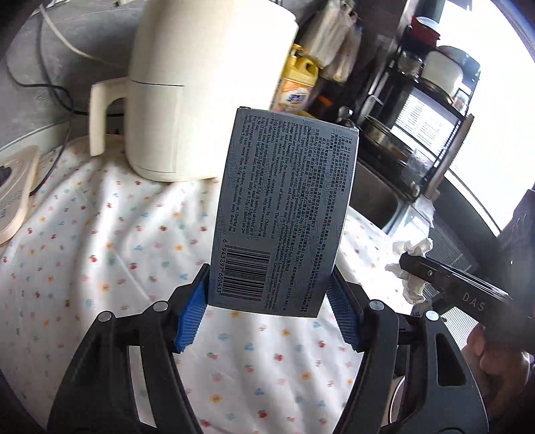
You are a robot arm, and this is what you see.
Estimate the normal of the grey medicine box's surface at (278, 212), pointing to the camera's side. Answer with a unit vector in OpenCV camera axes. [0.05, 0.15, -0.99]
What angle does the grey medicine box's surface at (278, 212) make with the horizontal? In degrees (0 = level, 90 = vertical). 55 degrees.
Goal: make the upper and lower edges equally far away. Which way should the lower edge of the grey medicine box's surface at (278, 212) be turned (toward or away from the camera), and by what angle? Turn it toward the camera by 8 degrees.
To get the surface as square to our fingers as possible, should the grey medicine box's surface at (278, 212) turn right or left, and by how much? Turn it left by 2 degrees.
